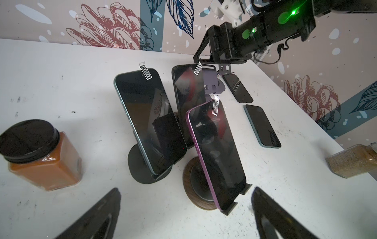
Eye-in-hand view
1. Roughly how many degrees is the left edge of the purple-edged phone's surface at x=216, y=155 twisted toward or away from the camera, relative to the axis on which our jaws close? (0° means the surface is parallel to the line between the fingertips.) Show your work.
Normal (right, down, forward): x=0.54, y=-0.10, z=-0.83
Line between the fingertips: x=1.00, y=0.00, z=0.04
Result: 31° toward the camera
